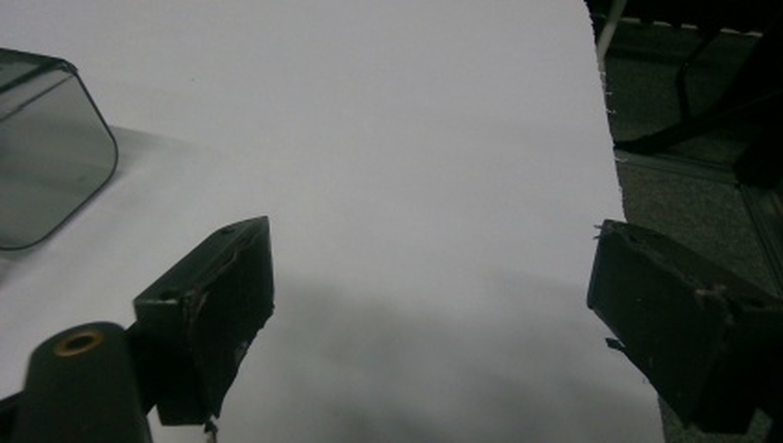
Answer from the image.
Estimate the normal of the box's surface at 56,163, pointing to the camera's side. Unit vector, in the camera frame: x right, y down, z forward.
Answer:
[0.97, 0.23, -0.12]
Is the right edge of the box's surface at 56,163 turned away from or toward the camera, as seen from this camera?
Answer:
away
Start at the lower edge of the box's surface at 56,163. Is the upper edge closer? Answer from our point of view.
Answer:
yes
